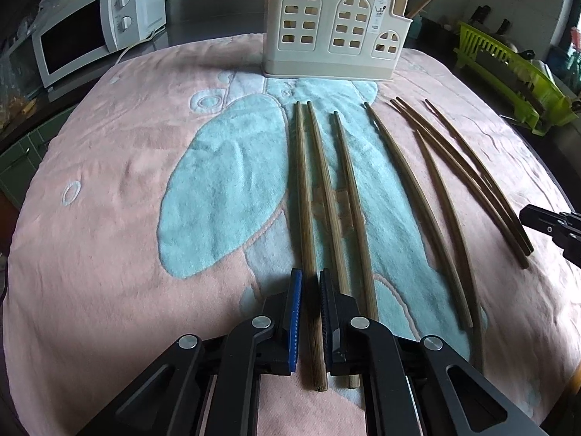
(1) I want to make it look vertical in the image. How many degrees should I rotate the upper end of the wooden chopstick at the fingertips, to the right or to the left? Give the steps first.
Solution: Ends: upper column 298, row 101; lower column 319, row 391
Result: Turn it 4 degrees right
